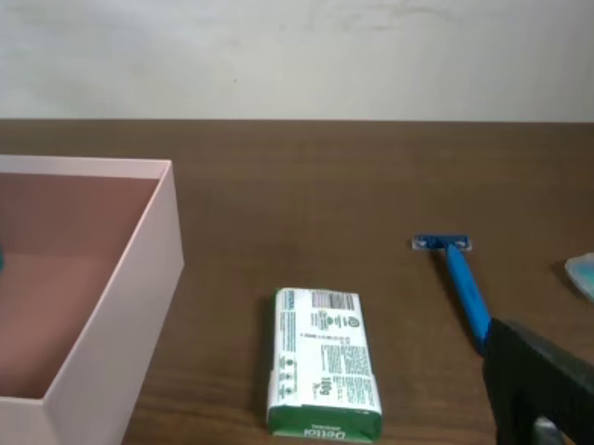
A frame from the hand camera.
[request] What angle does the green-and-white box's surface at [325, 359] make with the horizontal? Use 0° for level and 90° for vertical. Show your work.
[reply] Normal (right, down, forward): [0.04, -0.82, -0.57]
Up: [0.03, -0.82, -0.57]
Result: 1°
